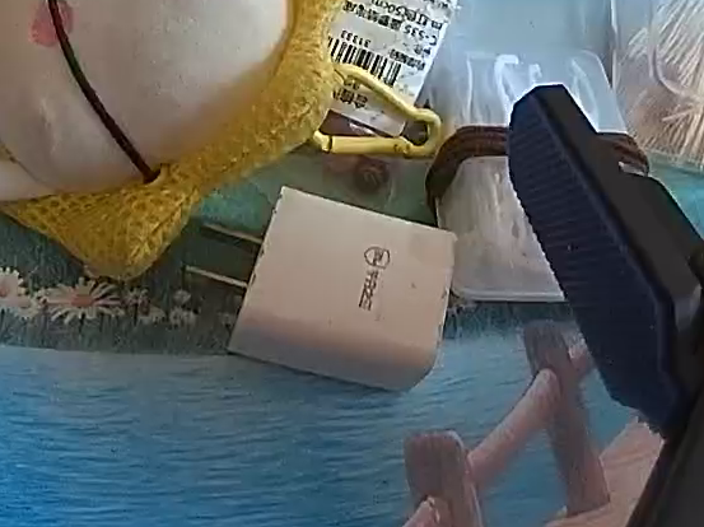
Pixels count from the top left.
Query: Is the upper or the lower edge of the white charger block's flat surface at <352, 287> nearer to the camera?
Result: lower
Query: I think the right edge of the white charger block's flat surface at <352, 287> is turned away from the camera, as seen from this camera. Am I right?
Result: yes
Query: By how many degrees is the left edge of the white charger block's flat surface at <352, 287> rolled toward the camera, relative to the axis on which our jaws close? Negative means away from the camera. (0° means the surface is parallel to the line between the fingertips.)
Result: 6
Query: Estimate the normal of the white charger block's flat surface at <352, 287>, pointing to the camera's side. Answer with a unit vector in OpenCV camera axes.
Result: x=0.22, y=-0.42, z=-0.88
